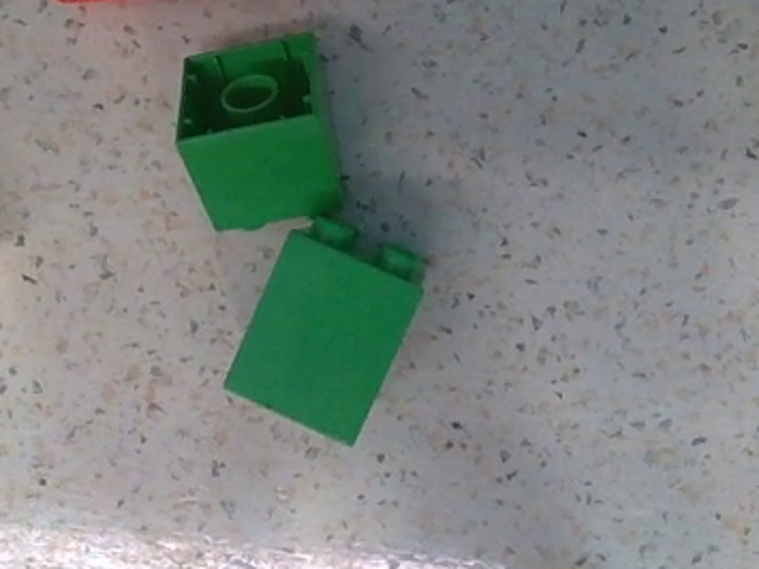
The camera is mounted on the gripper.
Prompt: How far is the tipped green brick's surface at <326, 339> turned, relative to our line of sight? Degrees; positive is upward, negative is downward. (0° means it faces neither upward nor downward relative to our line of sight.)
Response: -9

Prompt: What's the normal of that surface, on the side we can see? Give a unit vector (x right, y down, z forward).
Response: [-0.05, 0.10, -0.99]

